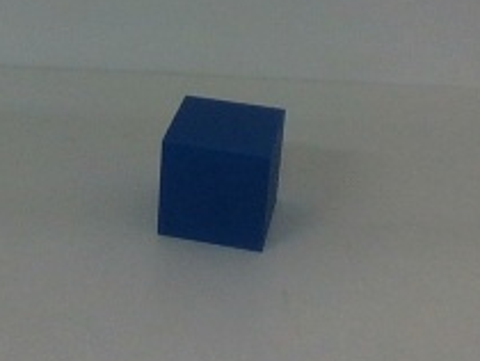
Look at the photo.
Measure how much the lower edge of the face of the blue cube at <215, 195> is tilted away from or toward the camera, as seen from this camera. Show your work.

Normal (right, down, forward): [-0.15, 0.56, -0.81]
Result: 36 degrees away

